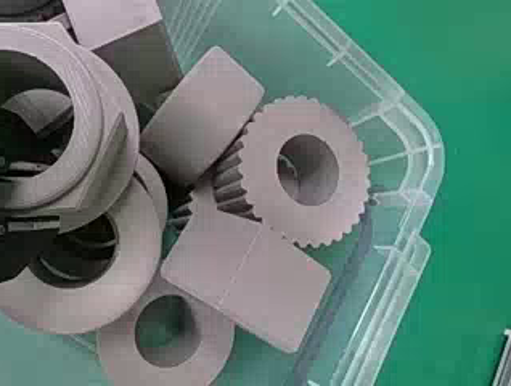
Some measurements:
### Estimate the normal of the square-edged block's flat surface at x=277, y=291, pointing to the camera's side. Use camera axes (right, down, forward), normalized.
x=0.48, y=-0.16, z=-0.86

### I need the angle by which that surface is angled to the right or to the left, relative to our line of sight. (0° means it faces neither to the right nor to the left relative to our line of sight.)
right by 32°

